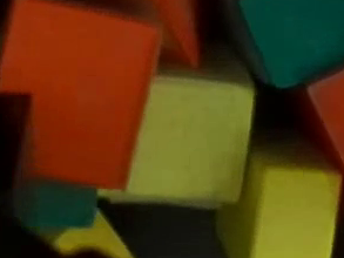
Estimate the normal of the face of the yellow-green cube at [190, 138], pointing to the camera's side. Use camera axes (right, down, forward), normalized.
x=0.17, y=0.30, z=-0.94

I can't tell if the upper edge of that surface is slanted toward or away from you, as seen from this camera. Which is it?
toward

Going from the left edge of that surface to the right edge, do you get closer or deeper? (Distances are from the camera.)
deeper

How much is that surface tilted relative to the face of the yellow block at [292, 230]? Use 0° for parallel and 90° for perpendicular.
4 deg

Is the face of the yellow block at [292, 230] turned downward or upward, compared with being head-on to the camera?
down

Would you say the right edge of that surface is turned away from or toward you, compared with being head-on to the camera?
away

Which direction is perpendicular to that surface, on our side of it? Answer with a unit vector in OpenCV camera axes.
x=0.11, y=0.33, z=-0.94

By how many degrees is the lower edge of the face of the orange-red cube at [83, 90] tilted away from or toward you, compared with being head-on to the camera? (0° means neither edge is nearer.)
away by 6 deg

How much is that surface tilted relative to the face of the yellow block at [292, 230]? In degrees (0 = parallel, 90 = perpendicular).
12 deg

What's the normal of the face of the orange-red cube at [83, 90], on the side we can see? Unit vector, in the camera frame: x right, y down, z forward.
x=0.23, y=0.15, z=-0.96

